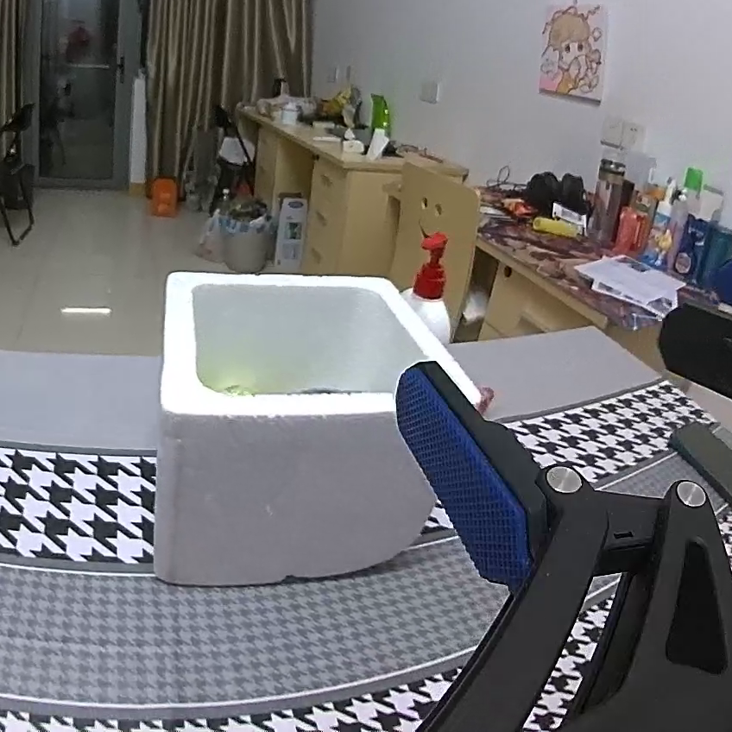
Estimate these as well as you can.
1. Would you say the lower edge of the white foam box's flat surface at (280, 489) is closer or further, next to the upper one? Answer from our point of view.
Further.
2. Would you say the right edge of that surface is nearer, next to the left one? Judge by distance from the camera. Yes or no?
No.
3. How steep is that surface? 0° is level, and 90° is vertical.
89°.
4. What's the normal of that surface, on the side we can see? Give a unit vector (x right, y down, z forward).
[0.31, 0.56, -0.77]
